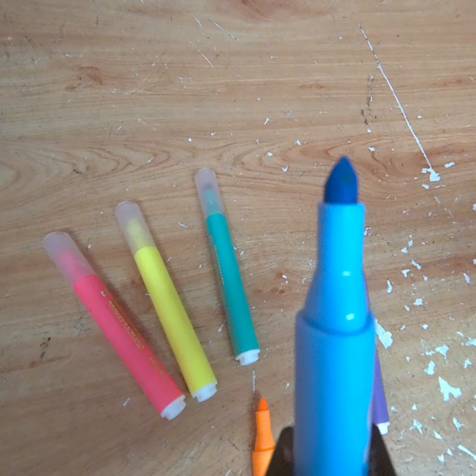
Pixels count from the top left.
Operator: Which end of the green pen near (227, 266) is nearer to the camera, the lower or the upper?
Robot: Lower
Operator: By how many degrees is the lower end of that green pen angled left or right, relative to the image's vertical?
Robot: Right by 14°
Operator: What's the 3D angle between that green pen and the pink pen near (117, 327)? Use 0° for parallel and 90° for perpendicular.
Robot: 24°
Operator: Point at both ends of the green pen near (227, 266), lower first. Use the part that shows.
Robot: (251, 364) and (203, 168)
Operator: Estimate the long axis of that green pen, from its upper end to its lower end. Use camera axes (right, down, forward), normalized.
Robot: [0.24, 0.88, -0.42]
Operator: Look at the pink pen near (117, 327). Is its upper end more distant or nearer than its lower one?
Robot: More distant
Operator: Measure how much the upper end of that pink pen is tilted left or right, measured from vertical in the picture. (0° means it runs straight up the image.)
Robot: Left by 35°
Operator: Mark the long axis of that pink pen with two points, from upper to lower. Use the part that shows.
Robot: (51, 233) and (178, 413)
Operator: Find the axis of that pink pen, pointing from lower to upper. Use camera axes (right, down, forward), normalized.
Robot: [-0.61, -0.69, 0.38]
